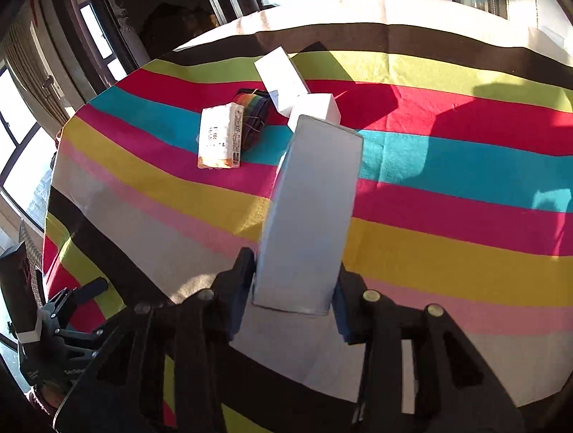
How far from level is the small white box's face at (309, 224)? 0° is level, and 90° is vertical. 32°.
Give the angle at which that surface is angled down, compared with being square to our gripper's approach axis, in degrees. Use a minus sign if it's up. -28
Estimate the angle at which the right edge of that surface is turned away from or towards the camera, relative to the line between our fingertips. 3° away from the camera.
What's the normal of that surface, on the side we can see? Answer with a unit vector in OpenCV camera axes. x=0.04, y=-0.16, z=-0.99
